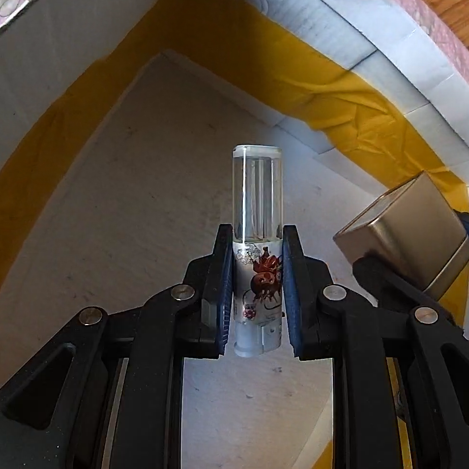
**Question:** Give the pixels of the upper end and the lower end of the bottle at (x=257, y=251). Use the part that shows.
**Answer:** (x=258, y=144) and (x=256, y=357)

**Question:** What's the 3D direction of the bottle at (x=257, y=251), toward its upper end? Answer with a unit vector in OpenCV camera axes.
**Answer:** (0.01, -0.98, -0.18)

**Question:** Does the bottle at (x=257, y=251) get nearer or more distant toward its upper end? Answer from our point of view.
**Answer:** nearer

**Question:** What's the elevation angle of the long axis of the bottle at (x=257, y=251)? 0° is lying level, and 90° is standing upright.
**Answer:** 11°

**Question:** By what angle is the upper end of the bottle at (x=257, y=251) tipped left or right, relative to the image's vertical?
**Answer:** right by 1°

